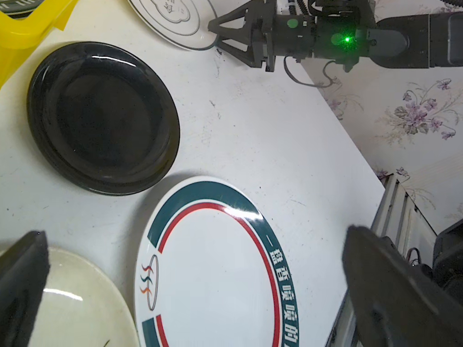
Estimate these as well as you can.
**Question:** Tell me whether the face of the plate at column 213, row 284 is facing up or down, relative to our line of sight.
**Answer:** up

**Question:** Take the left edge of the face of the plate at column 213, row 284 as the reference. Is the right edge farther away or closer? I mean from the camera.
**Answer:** farther away

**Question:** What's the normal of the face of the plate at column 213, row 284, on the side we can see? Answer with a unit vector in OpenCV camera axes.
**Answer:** [0.67, -0.33, -0.67]

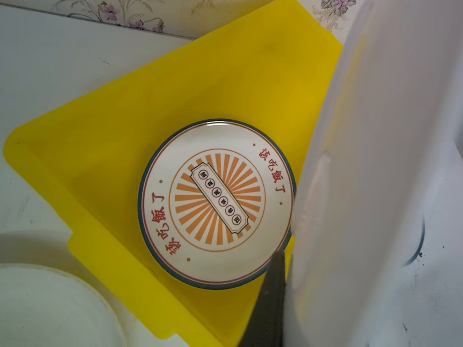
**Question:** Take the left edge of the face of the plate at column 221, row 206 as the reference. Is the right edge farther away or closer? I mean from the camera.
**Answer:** farther away

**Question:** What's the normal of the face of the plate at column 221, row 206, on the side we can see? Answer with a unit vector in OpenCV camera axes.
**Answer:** [0.25, -0.28, -0.93]

